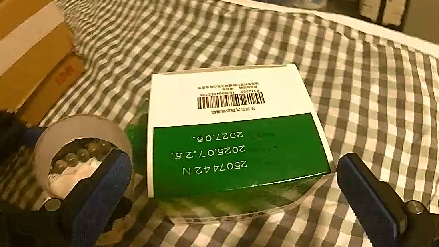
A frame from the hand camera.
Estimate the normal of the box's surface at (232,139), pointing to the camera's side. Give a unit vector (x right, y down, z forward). [-0.01, -0.49, -0.87]
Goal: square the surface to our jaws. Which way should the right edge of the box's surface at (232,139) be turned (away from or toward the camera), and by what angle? Turn it 2 deg toward the camera.
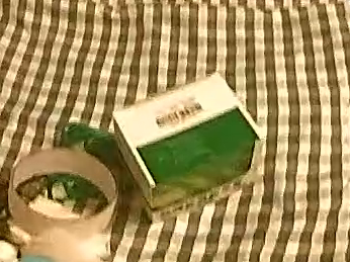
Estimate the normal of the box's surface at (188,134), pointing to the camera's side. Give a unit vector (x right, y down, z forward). [0.10, -0.51, -0.86]
